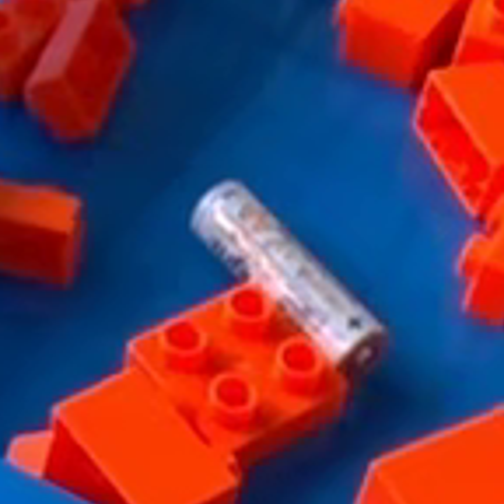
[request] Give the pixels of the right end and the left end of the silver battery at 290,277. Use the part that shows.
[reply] 376,358 and 202,196
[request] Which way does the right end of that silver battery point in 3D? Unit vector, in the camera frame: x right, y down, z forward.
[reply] x=0.65, y=0.59, z=-0.48
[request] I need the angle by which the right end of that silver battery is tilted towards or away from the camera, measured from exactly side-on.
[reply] 27 degrees towards
